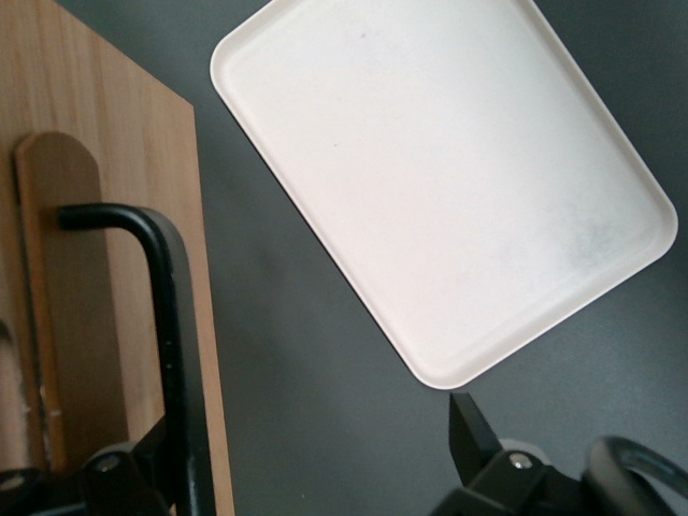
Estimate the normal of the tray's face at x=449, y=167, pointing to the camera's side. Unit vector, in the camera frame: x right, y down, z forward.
x=-0.08, y=0.06, z=-1.00

